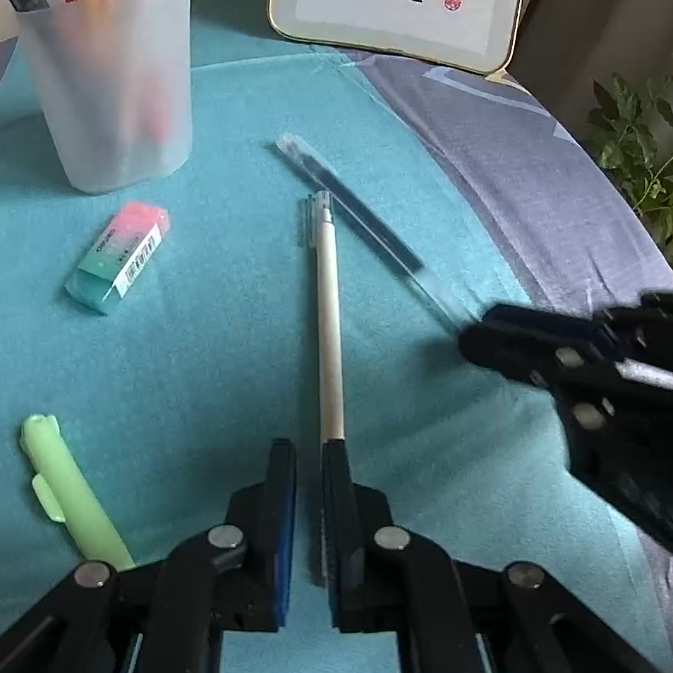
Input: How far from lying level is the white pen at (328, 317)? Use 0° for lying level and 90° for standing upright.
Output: 0°
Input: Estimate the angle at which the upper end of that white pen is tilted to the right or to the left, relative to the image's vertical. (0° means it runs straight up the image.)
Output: 3° left
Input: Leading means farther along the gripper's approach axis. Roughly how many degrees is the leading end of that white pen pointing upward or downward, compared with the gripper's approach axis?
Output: 49° up
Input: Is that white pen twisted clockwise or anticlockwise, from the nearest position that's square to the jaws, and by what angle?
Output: 2° anticlockwise
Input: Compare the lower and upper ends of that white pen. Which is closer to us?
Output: lower
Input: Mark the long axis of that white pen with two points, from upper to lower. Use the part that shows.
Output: (322, 191) and (333, 444)
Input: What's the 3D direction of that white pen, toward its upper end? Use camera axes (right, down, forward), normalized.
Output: x=-0.05, y=-0.89, z=0.45
